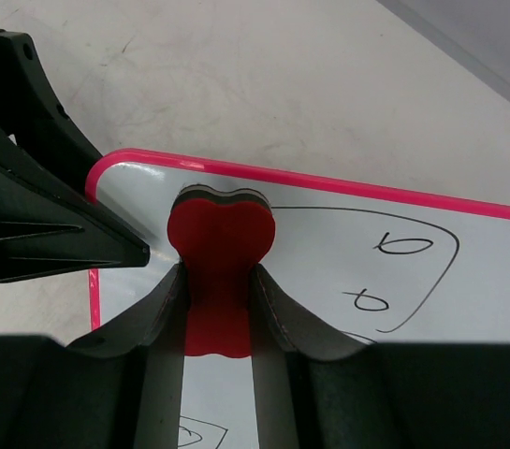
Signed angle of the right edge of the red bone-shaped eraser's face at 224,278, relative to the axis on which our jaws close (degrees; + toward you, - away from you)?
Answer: -3
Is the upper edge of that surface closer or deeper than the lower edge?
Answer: Closer.
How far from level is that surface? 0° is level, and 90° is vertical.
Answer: 33 degrees.
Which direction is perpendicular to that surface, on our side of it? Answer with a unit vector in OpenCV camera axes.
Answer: (0.13, 0.43, -0.90)
